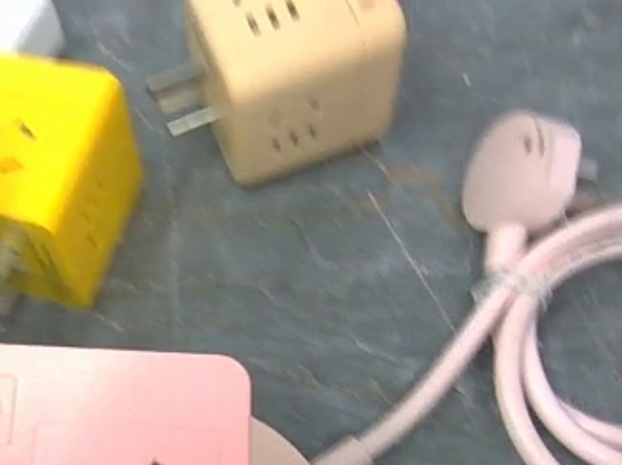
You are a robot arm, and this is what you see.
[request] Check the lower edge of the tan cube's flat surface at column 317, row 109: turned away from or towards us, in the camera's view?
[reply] away
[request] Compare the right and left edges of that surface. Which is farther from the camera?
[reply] right
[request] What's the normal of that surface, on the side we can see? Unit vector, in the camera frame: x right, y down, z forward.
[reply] (0.33, 0.83, -0.46)
